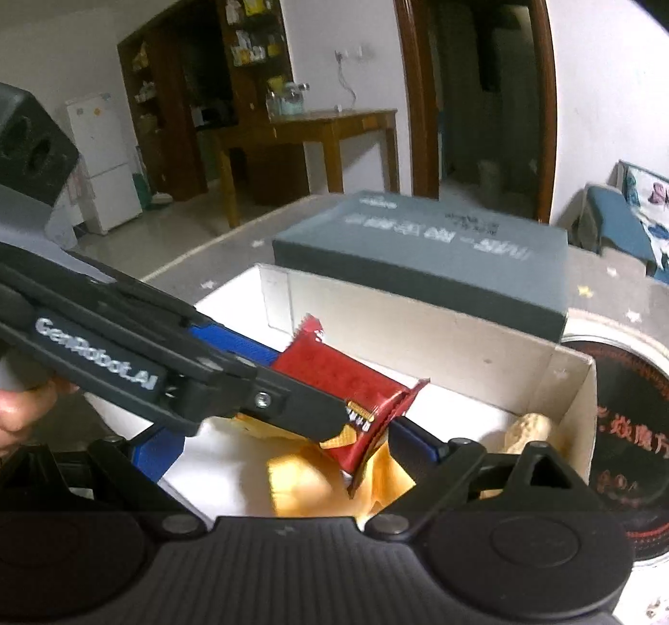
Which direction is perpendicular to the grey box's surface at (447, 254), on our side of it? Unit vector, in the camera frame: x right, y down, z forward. x=-0.07, y=-0.83, z=-0.56
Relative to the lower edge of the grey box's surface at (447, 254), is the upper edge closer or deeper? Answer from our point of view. deeper
